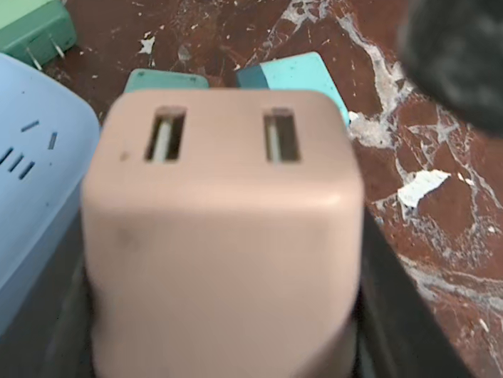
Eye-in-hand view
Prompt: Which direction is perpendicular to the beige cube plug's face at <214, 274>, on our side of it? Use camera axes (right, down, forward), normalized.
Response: (0.02, 0.56, -0.83)

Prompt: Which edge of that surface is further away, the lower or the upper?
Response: Lower

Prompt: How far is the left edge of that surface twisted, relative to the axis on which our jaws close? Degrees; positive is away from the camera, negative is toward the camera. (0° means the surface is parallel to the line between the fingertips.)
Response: 1

